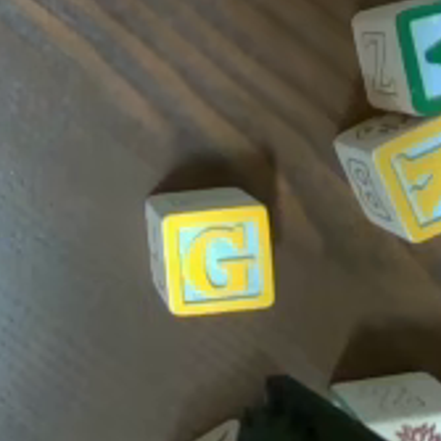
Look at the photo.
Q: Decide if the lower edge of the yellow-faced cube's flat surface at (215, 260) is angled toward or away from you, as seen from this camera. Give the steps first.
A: Normal (right, down, forward): x=0.24, y=0.20, z=-0.95
Result: Away from me
